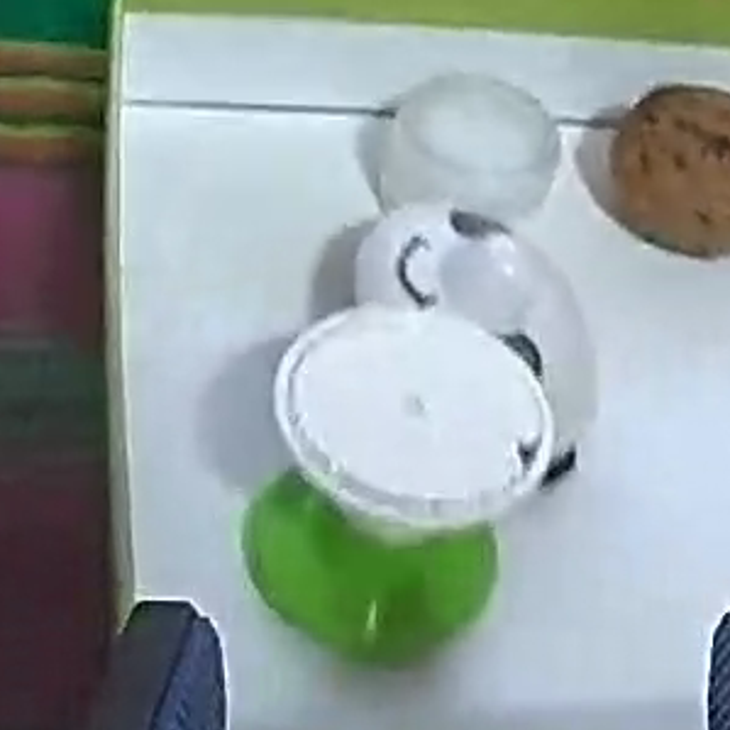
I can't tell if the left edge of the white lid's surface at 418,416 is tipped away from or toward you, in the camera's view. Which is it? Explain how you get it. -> Normal (right, down, forward): [0.17, -0.65, -0.74]
Result: Toward me.
